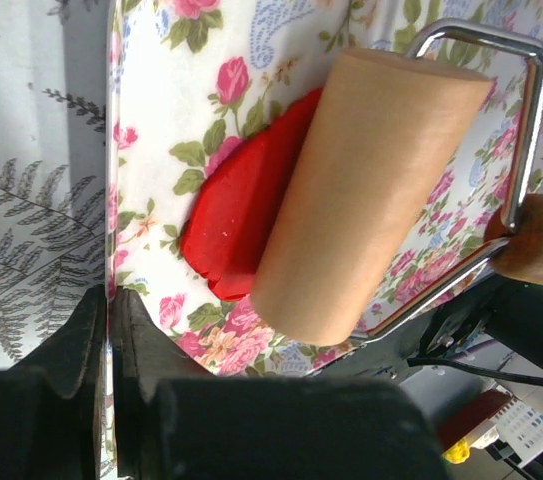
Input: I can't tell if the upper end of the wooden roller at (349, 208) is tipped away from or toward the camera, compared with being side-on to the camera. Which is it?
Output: Toward
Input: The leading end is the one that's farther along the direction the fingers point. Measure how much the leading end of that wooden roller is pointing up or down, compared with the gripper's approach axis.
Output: 73° up
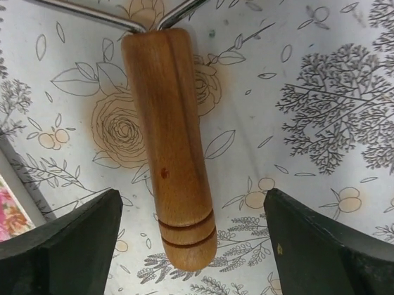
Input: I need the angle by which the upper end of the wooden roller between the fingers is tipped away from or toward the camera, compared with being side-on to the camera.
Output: 20° toward
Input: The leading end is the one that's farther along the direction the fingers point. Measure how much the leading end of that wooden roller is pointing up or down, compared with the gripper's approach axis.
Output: 59° up
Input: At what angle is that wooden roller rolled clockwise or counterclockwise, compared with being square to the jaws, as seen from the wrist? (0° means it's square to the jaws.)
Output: 9° counterclockwise
